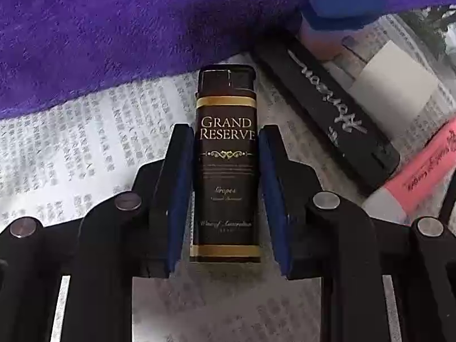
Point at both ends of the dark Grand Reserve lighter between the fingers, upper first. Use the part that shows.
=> (225, 64) and (226, 262)
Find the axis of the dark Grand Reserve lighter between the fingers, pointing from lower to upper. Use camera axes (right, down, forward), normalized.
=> [-0.01, -0.97, 0.26]
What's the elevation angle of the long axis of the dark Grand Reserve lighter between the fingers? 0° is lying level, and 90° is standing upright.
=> 1°.
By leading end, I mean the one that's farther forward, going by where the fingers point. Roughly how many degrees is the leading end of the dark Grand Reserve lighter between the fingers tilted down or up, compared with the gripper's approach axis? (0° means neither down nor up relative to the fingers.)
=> 40° up.
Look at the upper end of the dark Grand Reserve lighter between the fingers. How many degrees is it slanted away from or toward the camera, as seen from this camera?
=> 17° away from the camera.
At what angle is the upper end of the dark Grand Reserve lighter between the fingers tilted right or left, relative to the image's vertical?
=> 0°.
